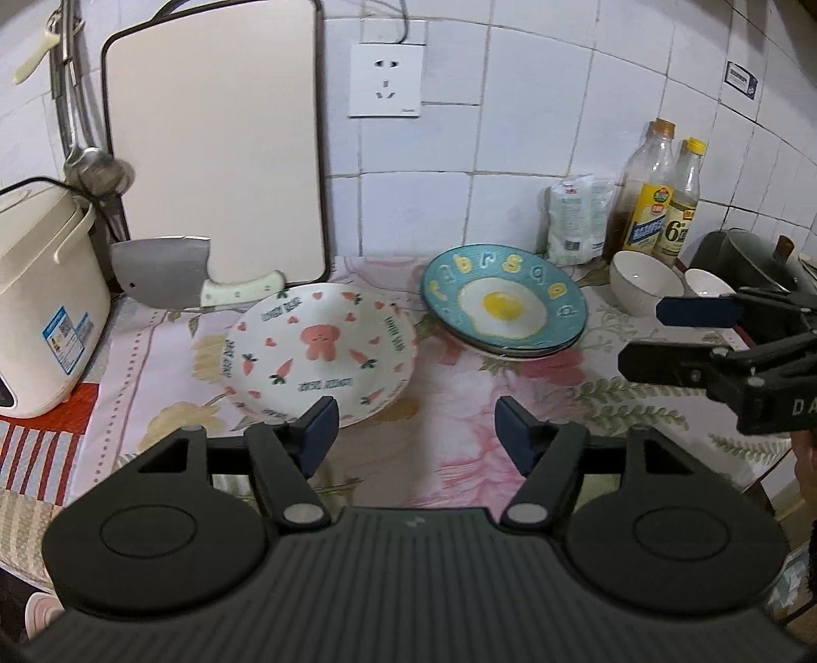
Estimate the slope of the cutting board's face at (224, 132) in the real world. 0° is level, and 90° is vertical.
82°

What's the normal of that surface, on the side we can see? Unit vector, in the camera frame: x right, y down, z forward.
[0.16, 0.59, -0.79]

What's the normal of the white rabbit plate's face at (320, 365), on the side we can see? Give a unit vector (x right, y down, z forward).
[0.04, -0.73, -0.69]

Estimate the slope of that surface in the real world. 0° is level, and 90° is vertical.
1°

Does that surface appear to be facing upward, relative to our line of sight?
Yes

